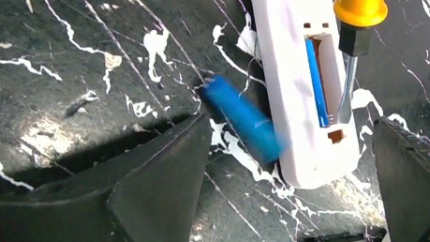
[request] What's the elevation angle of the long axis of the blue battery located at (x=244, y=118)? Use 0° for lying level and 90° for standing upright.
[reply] 5 degrees.
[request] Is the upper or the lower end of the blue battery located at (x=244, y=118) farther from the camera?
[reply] Lower.
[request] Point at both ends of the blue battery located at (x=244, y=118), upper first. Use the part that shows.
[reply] (x=210, y=79) and (x=279, y=157)
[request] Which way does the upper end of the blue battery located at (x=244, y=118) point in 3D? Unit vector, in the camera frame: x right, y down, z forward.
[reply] (-0.65, -0.72, -0.24)
